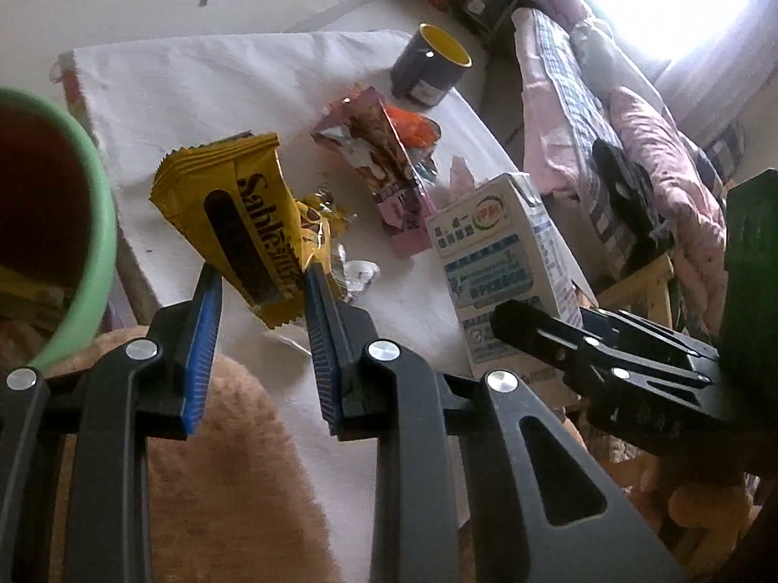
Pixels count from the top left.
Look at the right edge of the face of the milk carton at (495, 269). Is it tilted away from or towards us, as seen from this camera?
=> towards us
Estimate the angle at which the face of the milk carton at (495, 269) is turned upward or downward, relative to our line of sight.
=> 10° downward
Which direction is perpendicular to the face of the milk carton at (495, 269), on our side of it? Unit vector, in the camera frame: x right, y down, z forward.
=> (-0.61, 0.18, -0.77)
